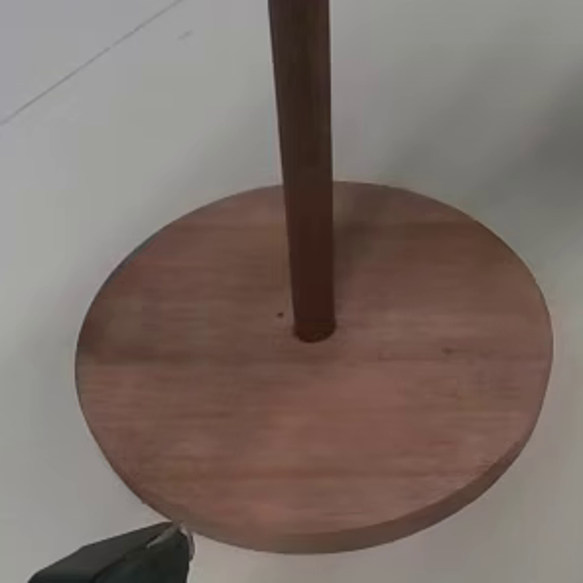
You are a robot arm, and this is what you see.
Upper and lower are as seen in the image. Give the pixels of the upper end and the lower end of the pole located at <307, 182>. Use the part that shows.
<298, 0> and <314, 341>
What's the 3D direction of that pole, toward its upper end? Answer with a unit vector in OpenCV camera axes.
x=-0.05, y=-0.72, z=-0.69
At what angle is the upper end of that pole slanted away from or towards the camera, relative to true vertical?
1° towards the camera
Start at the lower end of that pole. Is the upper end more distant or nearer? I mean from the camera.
nearer
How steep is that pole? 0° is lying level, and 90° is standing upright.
86°
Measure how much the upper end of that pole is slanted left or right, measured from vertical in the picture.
3° left
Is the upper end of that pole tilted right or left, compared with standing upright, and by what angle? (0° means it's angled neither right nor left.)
4° right
